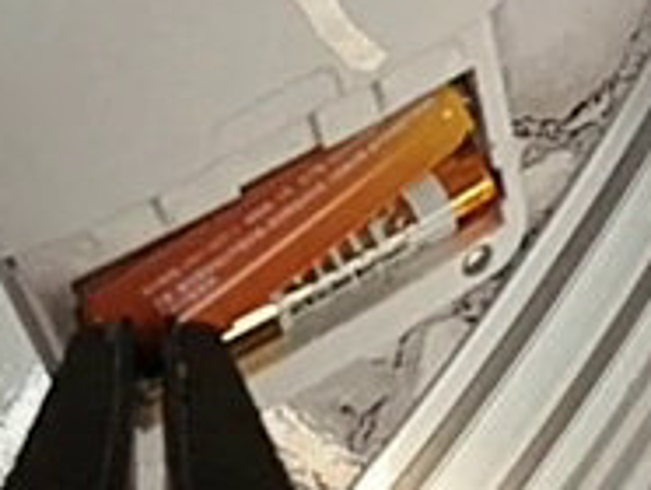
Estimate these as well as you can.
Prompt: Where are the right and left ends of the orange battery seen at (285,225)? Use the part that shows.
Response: (472,108) and (93,334)

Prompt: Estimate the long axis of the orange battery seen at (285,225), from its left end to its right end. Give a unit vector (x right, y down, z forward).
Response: (0.82, -0.51, 0.26)

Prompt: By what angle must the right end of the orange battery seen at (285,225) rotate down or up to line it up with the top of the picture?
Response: turn it 31 degrees down

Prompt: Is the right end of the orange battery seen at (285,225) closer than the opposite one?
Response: no

